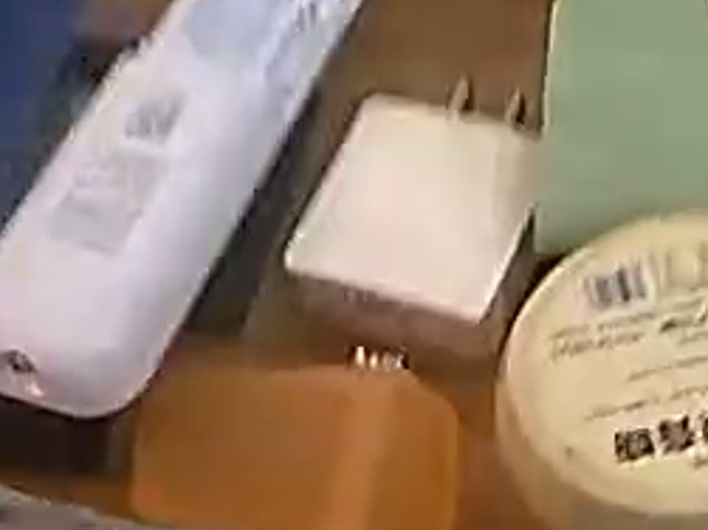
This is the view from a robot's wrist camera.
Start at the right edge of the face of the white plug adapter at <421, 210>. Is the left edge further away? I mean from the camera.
Yep
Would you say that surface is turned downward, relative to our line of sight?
Nope
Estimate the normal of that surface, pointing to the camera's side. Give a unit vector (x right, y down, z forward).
[-0.20, -0.54, -0.82]
